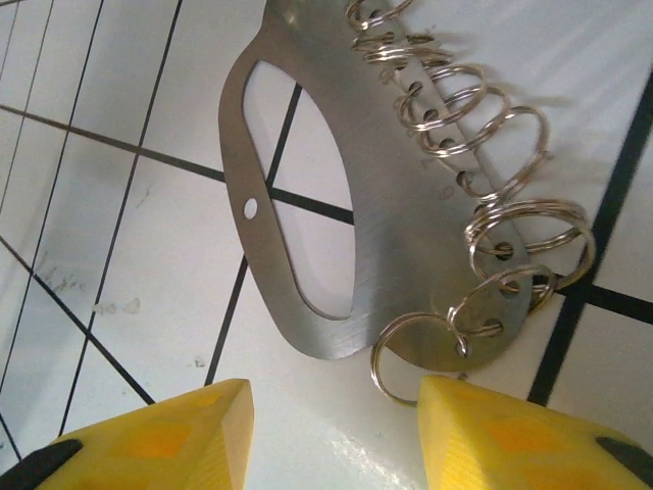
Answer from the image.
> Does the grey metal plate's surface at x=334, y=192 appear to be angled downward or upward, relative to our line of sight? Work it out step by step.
Normal (right, down, forward): x=-0.61, y=-0.12, z=-0.78
Result: upward
